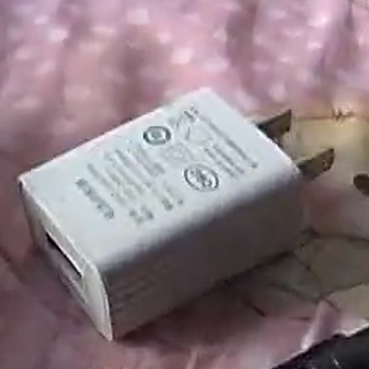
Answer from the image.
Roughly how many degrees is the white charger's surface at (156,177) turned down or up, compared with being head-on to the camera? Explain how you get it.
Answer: Normal (right, down, forward): (-0.03, -0.68, -0.73)
Result: 44 degrees up
